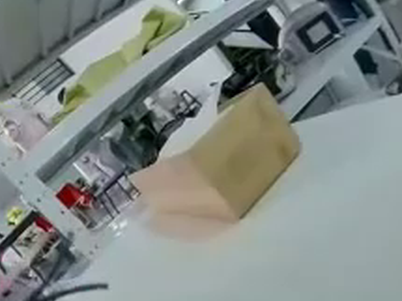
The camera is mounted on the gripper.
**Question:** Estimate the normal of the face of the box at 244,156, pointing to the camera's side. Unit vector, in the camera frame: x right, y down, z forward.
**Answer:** [0.43, -0.20, -0.88]

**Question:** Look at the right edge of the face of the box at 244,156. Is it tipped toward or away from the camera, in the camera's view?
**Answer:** away from the camera

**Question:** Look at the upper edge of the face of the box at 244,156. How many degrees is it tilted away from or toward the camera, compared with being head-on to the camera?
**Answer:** away from the camera by 12°

